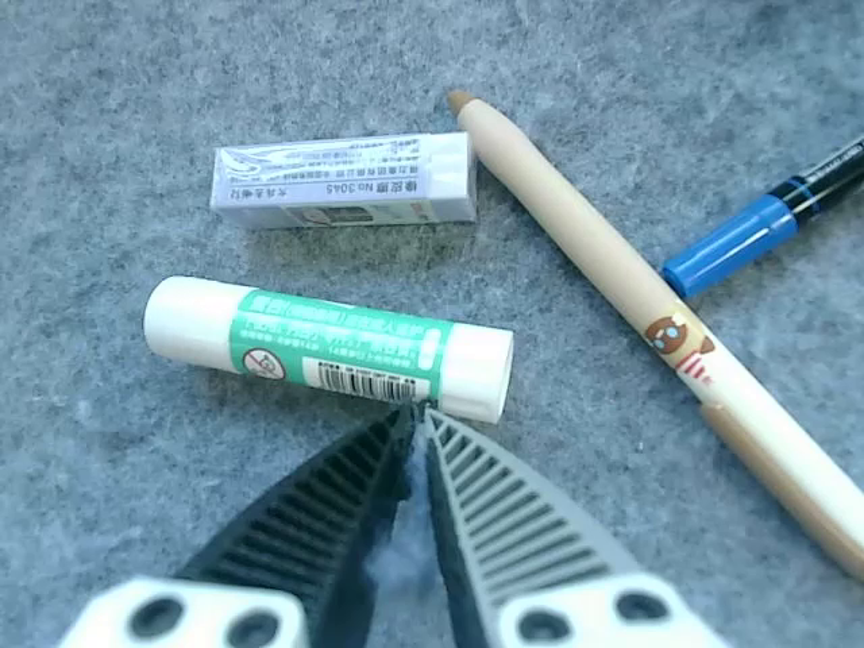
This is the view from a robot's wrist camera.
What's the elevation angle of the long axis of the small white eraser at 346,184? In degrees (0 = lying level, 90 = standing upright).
1°

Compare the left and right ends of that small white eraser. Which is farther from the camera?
left

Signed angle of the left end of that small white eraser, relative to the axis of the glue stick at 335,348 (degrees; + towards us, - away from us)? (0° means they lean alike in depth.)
3

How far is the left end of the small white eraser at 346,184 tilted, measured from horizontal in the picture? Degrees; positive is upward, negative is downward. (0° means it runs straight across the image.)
-3

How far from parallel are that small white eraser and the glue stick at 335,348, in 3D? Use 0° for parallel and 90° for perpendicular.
9°

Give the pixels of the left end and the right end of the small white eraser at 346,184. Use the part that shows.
208,189 and 475,178

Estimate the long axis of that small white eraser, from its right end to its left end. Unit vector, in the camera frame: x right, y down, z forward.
x=-0.98, y=0.00, z=0.19

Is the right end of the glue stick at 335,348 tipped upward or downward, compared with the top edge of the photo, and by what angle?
10° down

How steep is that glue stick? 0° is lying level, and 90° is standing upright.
1°

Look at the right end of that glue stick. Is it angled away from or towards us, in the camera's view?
towards

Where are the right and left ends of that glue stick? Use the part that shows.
508,380 and 144,313

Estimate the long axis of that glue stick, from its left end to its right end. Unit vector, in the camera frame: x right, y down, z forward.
x=0.96, y=0.16, z=-0.22

